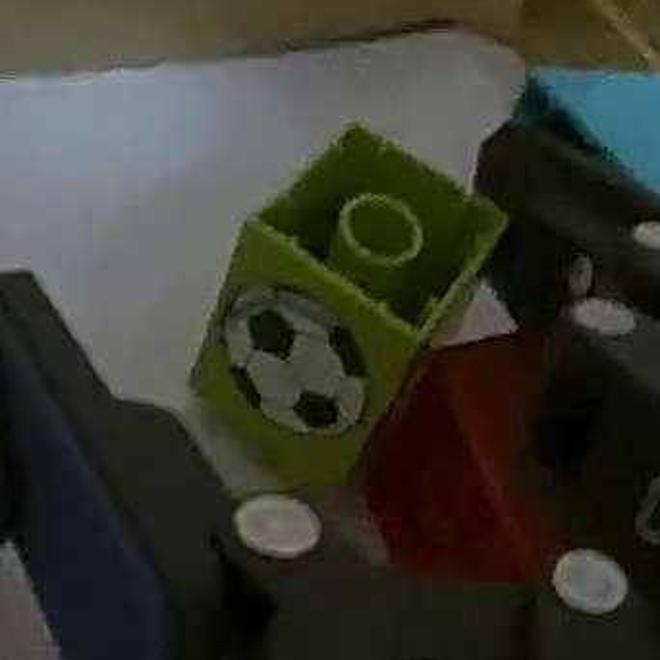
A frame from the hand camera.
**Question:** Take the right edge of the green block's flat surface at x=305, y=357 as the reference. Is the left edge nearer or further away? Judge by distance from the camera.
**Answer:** Further away

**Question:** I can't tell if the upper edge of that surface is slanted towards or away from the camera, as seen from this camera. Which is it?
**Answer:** Towards

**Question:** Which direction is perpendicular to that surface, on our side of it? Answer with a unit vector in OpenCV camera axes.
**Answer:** x=-0.53, y=0.49, z=-0.69

